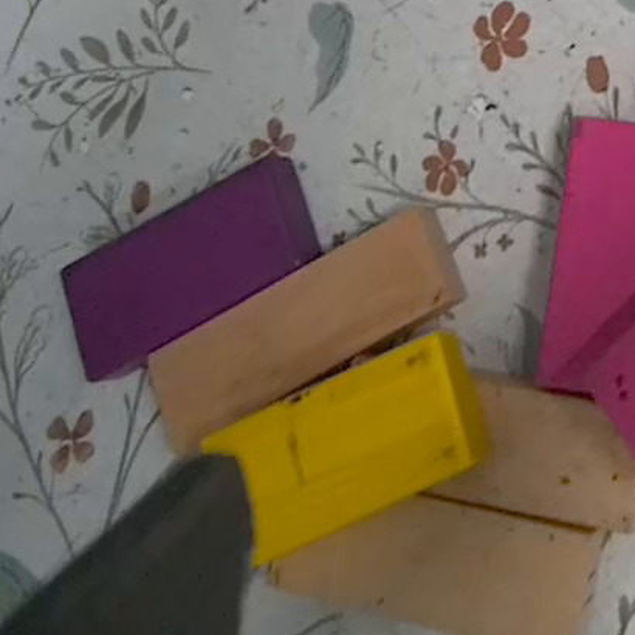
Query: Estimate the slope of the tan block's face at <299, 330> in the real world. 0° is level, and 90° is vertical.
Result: 1°.
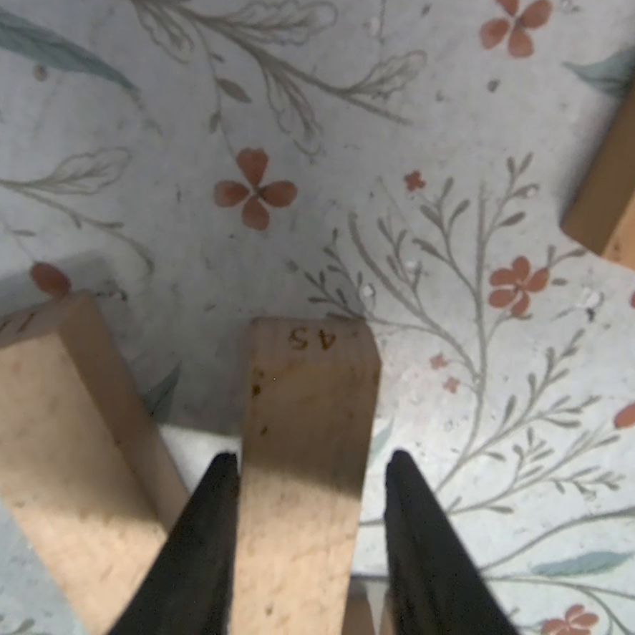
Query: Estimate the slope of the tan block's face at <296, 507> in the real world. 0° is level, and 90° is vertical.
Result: 4°.
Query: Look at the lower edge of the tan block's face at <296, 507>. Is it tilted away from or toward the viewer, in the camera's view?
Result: Away from the viewer.
